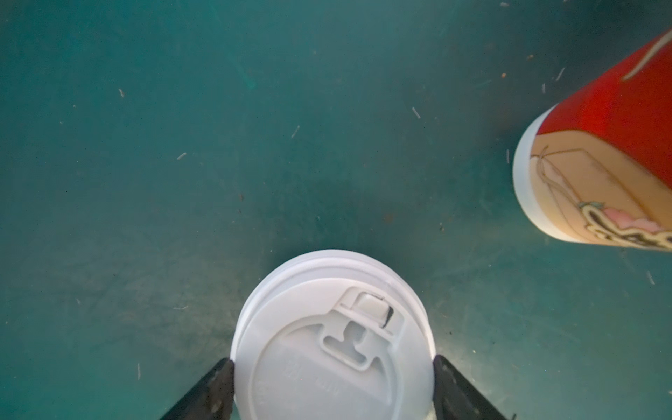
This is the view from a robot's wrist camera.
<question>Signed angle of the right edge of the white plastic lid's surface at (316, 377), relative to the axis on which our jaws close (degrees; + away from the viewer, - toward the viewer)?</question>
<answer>0</answer>
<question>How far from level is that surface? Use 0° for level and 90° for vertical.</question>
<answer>2 degrees</answer>
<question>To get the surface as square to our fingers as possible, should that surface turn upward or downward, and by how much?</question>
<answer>Turn it 25 degrees down</answer>
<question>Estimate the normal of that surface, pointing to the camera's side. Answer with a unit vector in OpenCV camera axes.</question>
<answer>(0.02, -0.02, -1.00)</answer>
